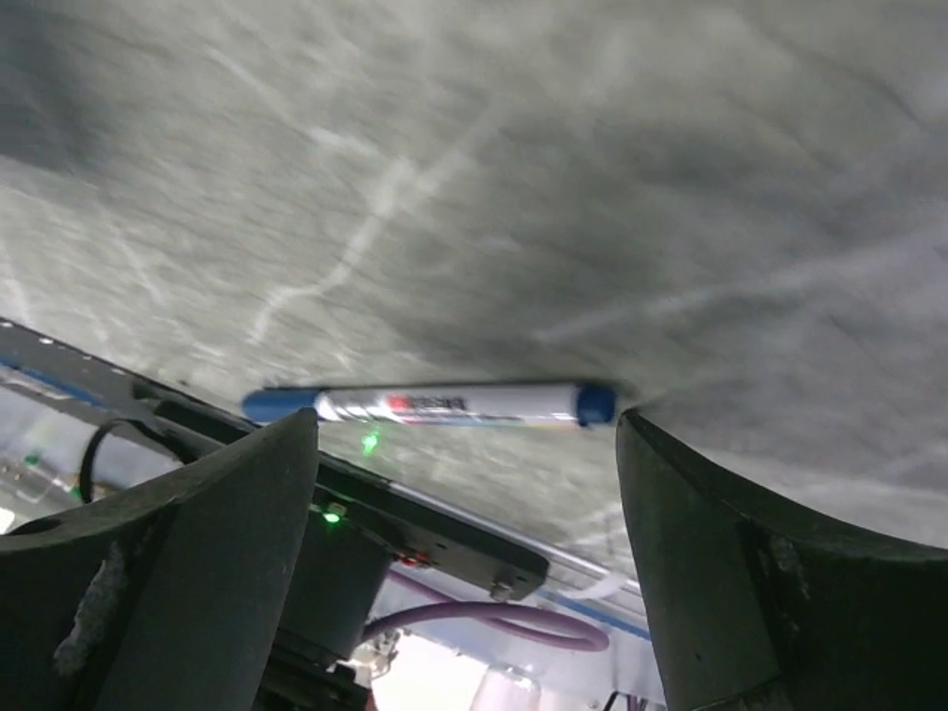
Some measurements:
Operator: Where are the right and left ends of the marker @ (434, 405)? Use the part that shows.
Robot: (617, 408) and (242, 401)
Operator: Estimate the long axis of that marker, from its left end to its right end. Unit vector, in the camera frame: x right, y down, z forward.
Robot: (0.79, -0.04, -0.61)
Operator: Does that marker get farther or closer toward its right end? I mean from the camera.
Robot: closer
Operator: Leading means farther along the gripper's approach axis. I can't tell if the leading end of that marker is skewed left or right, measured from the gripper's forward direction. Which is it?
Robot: left
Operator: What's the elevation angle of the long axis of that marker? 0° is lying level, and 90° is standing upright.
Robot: 1°
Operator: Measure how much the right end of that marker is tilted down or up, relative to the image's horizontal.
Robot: down by 1°
